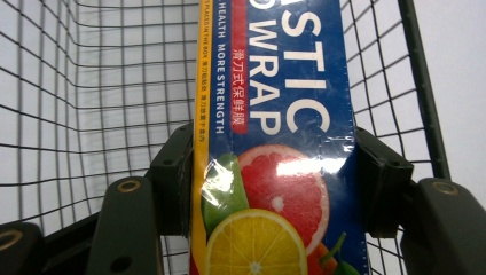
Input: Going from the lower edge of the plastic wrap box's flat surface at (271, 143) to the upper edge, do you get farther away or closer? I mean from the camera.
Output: farther away
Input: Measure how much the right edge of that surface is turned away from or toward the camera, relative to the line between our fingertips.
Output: away by 1°
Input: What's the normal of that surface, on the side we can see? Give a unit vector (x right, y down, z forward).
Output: x=0.01, y=-0.22, z=-0.98
